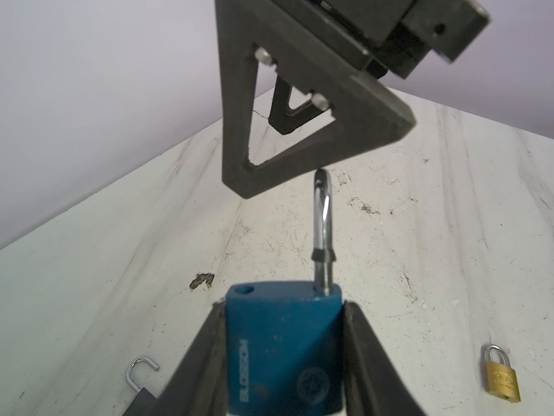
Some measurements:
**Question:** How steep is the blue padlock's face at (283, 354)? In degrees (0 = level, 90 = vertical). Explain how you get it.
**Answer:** Normal (right, down, forward): [-0.06, 0.10, -0.99]
Up: [-0.09, -0.65, -0.76]
Result: 46°

